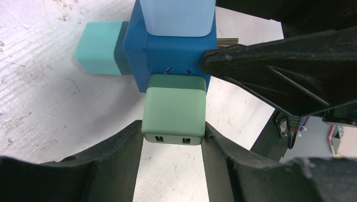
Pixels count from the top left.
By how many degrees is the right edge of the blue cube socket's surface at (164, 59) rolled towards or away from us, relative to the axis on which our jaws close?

towards us by 3°

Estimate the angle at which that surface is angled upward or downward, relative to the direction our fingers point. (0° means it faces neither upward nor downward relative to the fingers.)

downward by 9°

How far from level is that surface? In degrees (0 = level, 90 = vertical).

62°

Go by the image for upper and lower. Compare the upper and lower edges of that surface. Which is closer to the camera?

the upper edge

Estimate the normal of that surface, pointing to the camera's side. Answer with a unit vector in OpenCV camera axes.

x=-0.07, y=0.85, z=-0.52

